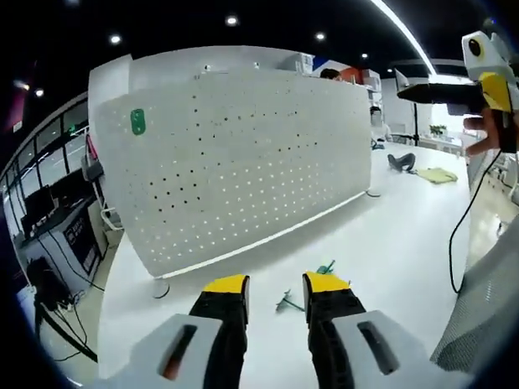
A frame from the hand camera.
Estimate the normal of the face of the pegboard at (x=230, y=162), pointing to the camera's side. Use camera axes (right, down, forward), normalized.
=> (0.43, 0.28, -0.86)
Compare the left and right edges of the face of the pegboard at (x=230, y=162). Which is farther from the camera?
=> the right edge
